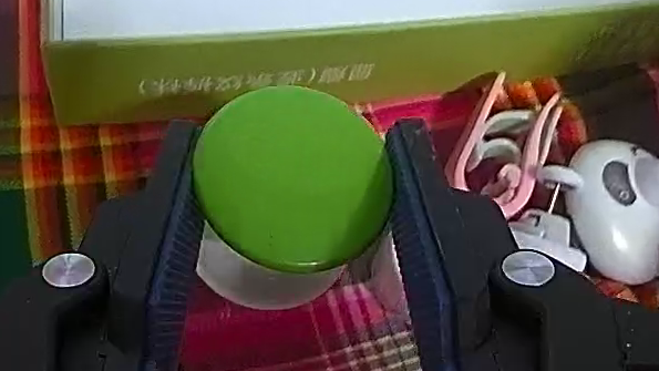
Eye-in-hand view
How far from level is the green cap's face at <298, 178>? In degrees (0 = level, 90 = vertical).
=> 3 deg
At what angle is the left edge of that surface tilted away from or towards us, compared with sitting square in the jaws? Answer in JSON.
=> {"direction": "towards", "degrees": 6}
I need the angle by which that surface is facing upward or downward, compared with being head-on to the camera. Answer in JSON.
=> {"direction": "up", "degrees": 25}
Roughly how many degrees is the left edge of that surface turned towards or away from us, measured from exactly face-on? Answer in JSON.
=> {"direction": "towards", "degrees": 8}
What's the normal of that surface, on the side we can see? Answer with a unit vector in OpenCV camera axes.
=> (0.16, -0.40, -0.90)
